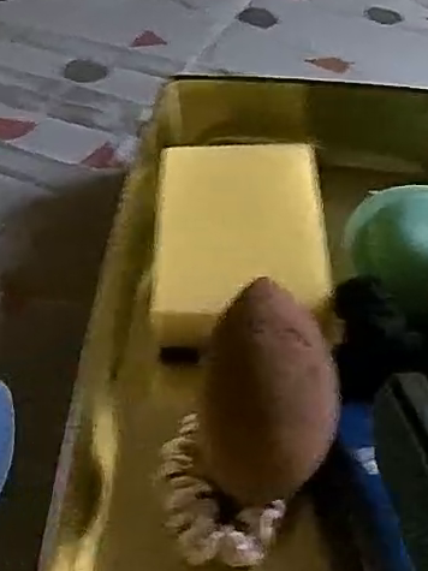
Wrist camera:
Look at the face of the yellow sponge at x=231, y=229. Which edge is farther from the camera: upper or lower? The upper edge.
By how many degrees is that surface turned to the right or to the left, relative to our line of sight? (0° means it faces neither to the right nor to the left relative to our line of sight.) 2 deg to the right.
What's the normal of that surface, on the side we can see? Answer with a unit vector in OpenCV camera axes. (0.01, -0.62, -0.78)
